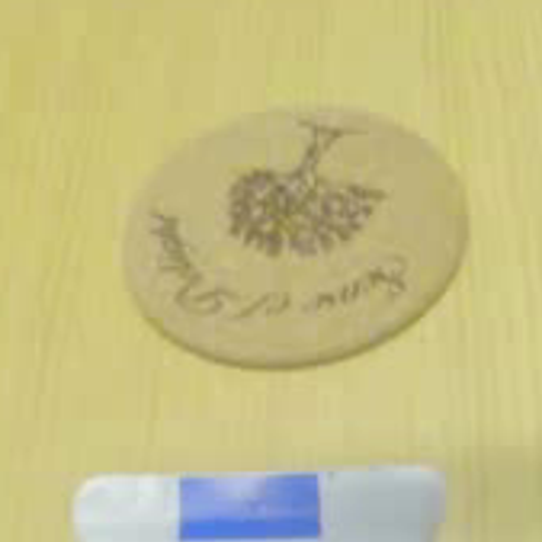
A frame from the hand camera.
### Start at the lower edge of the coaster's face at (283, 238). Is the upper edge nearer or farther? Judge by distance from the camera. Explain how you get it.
Normal (right, down, forward): (-0.17, -0.64, -0.75)
Result: Farther

